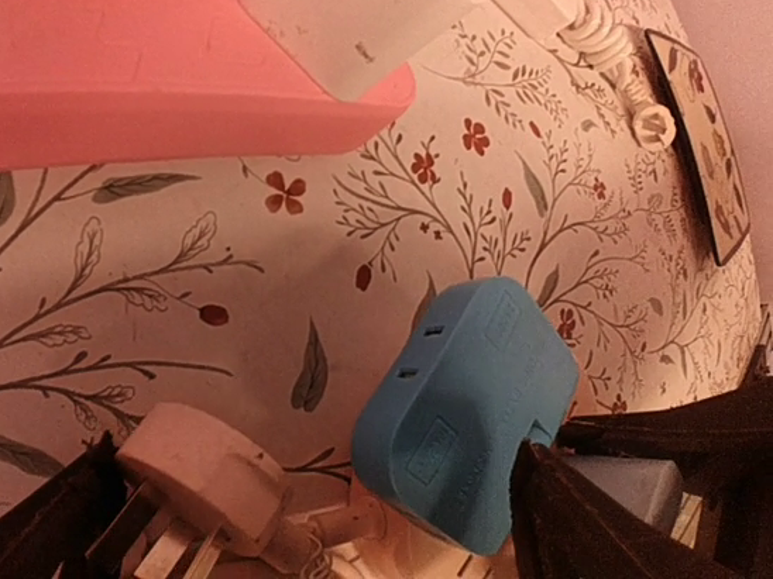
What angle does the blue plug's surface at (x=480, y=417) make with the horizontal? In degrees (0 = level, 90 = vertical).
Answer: 0 degrees.
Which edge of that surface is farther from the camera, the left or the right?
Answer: Right.
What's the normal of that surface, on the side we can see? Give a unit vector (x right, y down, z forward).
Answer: (0.59, -0.09, -0.80)
